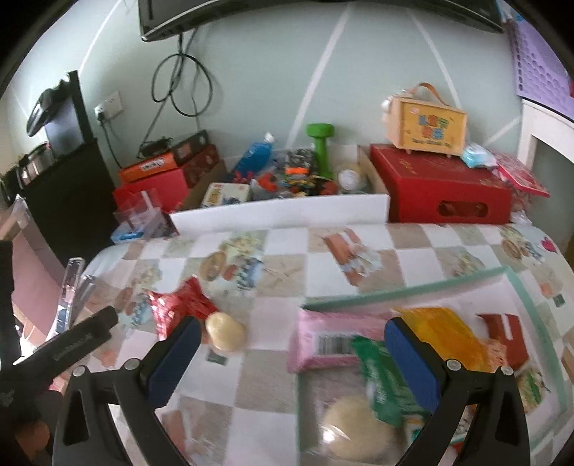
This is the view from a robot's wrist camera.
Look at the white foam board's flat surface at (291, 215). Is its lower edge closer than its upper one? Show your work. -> Normal (right, down, forward): x=-0.13, y=0.41, z=-0.90
Result: No.
